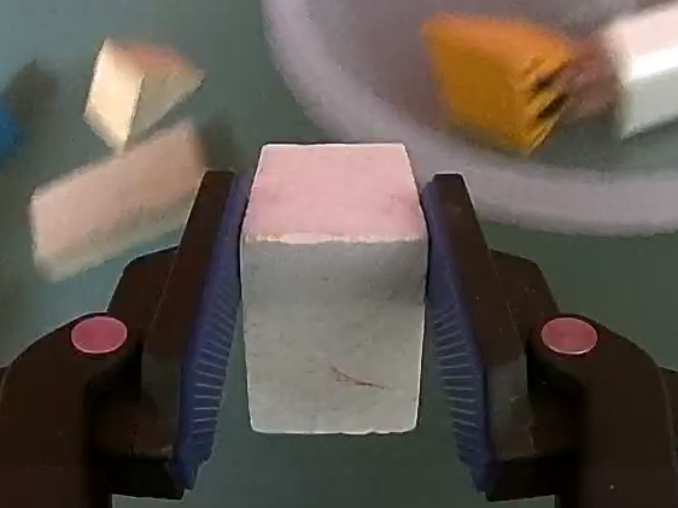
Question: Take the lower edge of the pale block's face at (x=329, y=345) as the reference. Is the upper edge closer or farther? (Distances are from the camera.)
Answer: closer

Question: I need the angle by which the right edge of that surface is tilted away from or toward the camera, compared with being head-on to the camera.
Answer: toward by 1°

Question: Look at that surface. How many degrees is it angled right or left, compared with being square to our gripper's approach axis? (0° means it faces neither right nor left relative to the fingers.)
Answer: left by 1°

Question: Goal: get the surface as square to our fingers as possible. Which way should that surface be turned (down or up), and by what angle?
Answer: turn it up by 2°

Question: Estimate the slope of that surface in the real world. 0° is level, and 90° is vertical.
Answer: 67°

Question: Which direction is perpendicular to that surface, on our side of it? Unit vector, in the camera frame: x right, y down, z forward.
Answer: [0.00, 0.59, -0.81]

